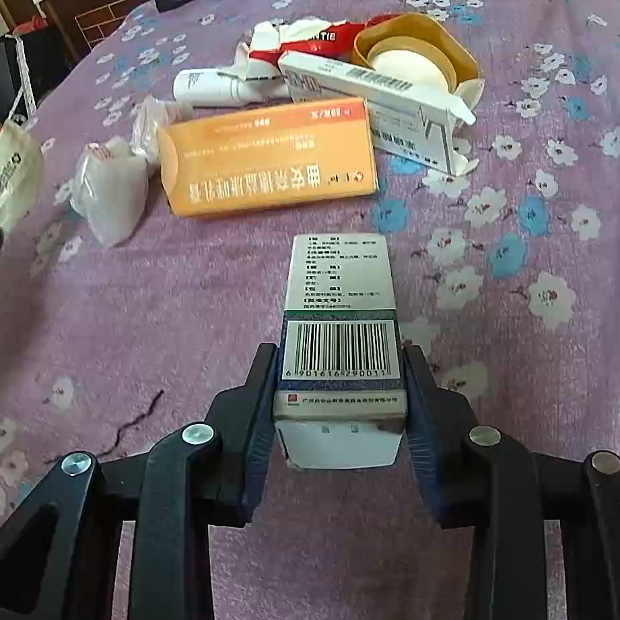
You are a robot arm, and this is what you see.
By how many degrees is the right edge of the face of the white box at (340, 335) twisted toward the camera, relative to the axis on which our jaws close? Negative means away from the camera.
3
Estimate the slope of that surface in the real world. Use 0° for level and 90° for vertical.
9°
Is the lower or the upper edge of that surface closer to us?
The lower edge
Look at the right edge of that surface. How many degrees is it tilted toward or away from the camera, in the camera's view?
Toward the camera by 3°
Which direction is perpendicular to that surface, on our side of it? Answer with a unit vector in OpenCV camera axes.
[-0.10, -0.55, -0.83]
